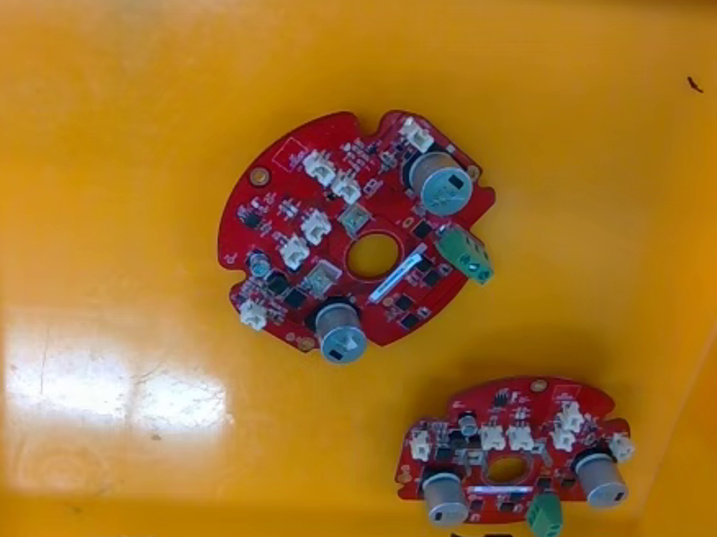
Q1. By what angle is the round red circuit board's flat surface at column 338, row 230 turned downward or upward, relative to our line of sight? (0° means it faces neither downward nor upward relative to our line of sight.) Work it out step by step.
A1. Normal (right, down, forward): x=0.22, y=0.53, z=-0.82
Result: 29° down

